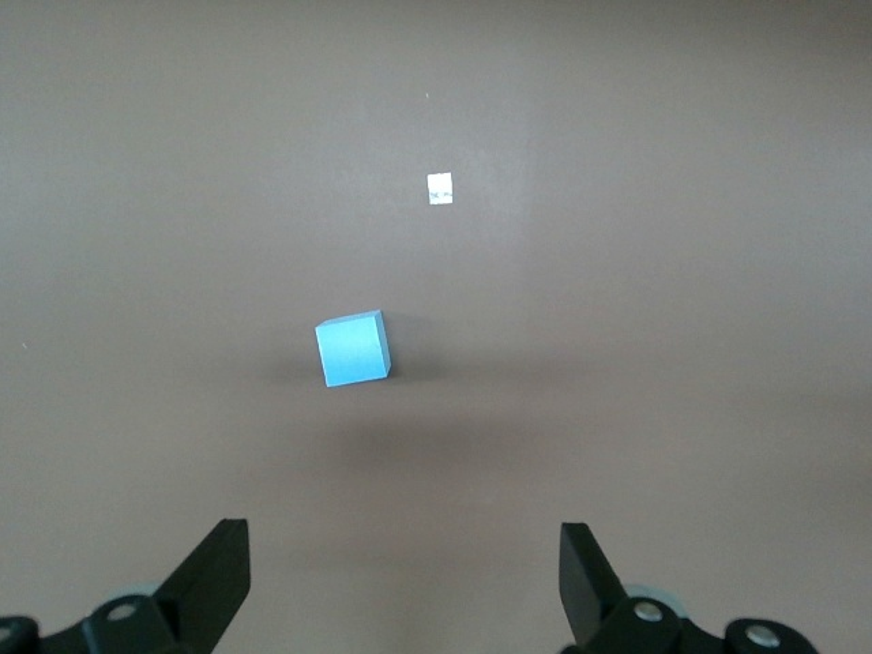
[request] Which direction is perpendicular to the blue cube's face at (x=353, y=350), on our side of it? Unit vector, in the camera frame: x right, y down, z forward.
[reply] (-0.05, 0.12, -0.99)
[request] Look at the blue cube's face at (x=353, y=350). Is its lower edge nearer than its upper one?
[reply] no
